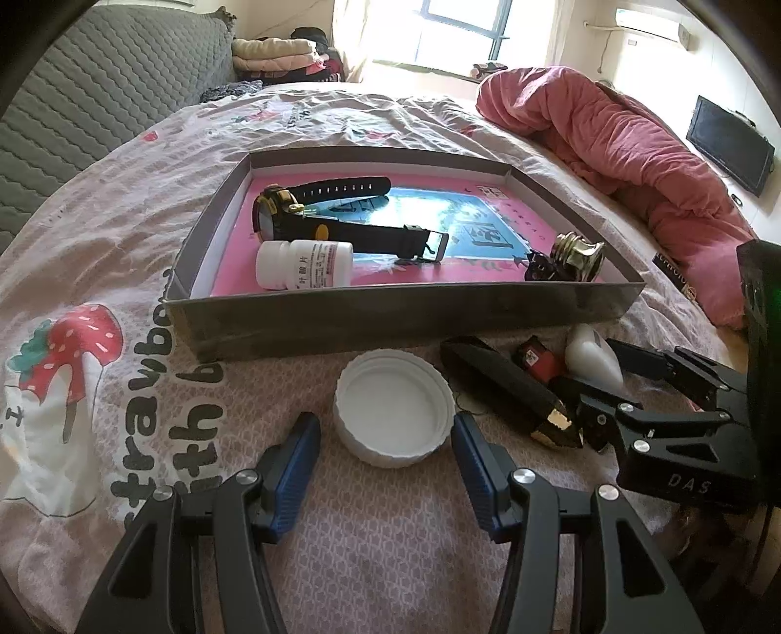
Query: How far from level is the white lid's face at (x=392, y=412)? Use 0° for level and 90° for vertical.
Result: 4°
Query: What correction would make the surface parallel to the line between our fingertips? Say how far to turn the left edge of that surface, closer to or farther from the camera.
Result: turn it 8° farther from the camera
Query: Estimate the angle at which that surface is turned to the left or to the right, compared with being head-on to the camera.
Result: 11° to the right
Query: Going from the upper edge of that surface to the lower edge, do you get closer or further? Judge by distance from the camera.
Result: closer
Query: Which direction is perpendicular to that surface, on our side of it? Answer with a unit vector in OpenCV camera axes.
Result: x=0.17, y=-0.70, z=-0.69
